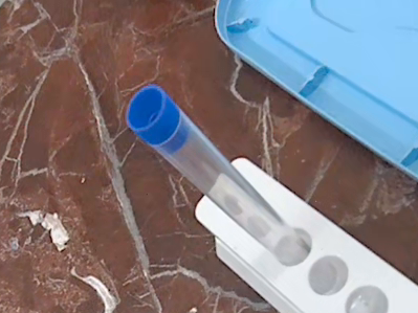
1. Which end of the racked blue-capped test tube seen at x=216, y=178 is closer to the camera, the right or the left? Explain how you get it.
Ends: left x=132, y=98; right x=301, y=259
Axis, right to left (right, down, forward): [-0.46, -0.42, -0.78]
Result: The left end
